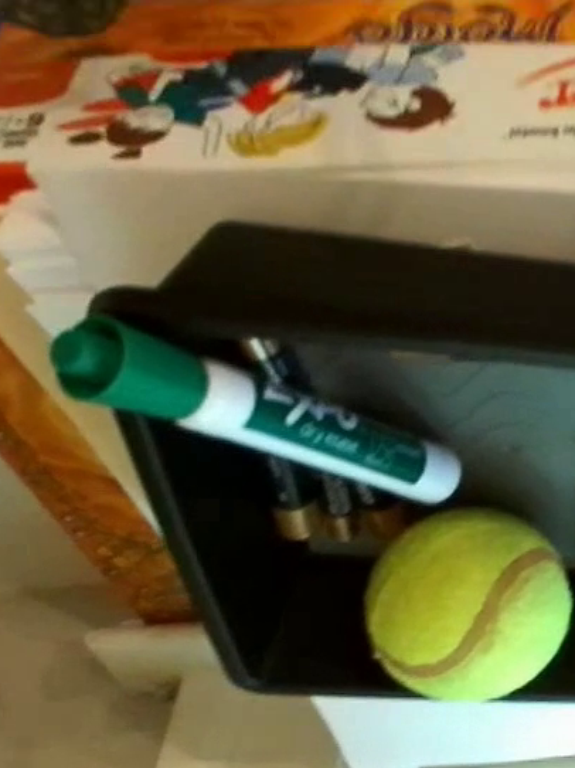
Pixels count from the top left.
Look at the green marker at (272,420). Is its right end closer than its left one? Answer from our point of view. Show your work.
Ends: right (458,482); left (52,346)
Axis, left to right (right, down, forward): [0.67, 0.27, 0.69]
Result: nope
